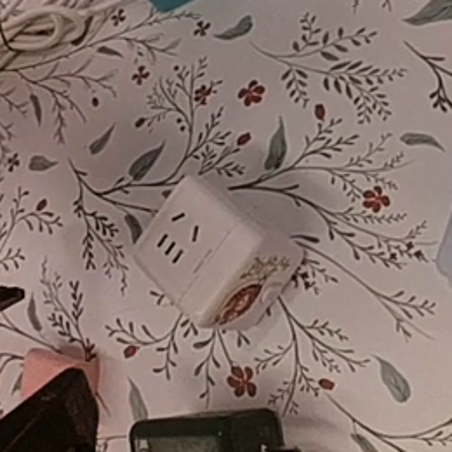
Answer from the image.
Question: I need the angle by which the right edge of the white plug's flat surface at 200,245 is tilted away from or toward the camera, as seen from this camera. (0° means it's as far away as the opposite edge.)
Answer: 33° toward

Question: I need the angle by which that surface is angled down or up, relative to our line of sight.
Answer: 12° up

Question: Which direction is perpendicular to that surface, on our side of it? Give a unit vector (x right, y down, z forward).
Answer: [-0.50, -0.21, -0.84]

